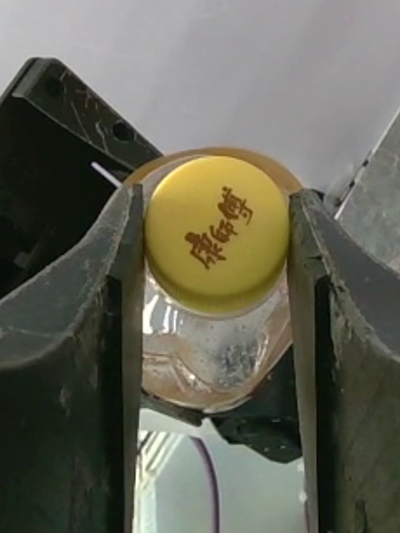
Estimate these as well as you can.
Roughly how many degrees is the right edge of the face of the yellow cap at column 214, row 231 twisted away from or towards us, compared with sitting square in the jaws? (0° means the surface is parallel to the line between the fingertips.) 2° away
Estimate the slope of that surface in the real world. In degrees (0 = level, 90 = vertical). 70°
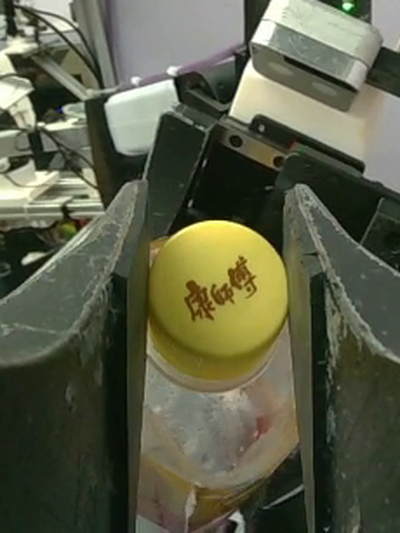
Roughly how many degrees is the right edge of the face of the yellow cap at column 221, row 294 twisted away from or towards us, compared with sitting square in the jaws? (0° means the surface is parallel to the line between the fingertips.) 7° away
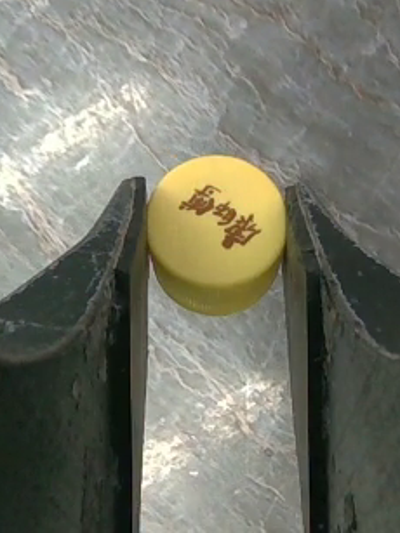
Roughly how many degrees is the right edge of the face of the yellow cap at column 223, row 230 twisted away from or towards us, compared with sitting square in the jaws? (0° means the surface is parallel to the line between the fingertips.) 1° away
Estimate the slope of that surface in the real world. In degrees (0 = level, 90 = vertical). 31°
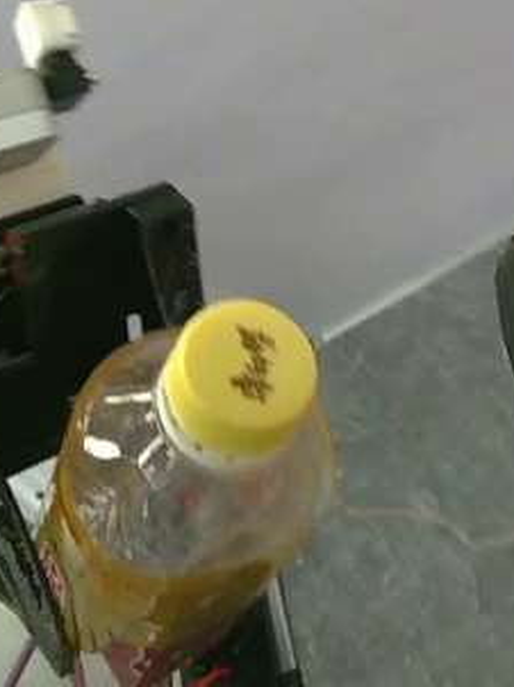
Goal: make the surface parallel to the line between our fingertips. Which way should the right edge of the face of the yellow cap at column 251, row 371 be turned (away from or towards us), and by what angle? turn it 11° towards us
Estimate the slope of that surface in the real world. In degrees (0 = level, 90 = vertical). 48°
